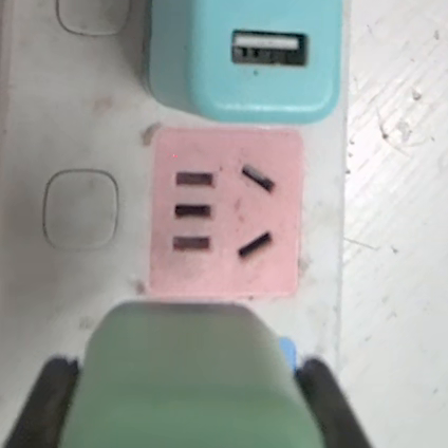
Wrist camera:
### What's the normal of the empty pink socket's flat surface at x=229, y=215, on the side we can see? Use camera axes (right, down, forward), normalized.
x=0.27, y=0.19, z=-0.95

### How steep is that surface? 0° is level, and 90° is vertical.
3 degrees

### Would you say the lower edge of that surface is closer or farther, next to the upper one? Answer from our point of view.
farther

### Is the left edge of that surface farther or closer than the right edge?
closer

